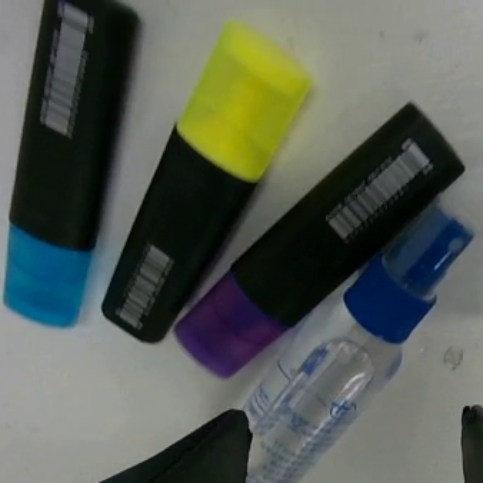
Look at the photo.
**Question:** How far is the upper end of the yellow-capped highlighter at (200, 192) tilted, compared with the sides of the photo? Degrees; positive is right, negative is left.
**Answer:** 29

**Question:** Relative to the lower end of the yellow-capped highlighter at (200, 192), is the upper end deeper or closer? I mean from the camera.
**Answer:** Closer.

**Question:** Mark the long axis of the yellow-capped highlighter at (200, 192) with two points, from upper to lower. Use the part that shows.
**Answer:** (280, 48) and (124, 331)

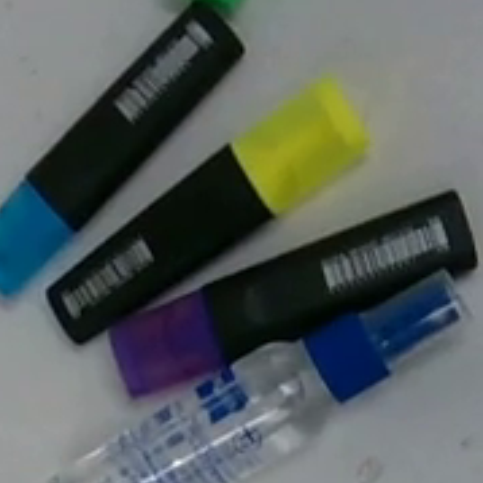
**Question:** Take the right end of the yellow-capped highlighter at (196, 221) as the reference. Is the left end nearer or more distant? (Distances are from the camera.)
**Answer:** More distant.

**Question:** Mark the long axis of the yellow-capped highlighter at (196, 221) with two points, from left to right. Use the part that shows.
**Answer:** (56, 318) and (355, 112)

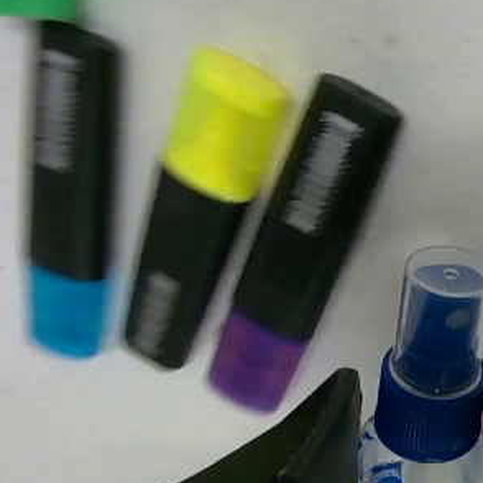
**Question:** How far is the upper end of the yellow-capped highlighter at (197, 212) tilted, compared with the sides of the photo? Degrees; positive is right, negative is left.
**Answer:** 17

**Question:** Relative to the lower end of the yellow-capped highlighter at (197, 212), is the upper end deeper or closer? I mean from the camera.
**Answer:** Closer.

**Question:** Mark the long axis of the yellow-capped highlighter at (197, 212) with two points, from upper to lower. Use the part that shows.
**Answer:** (244, 61) and (151, 364)

